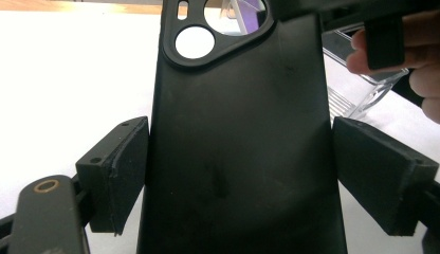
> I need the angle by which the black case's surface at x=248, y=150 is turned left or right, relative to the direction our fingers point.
Left by 3 degrees.
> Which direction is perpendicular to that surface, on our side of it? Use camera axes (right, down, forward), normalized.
[-0.02, -0.24, -0.97]
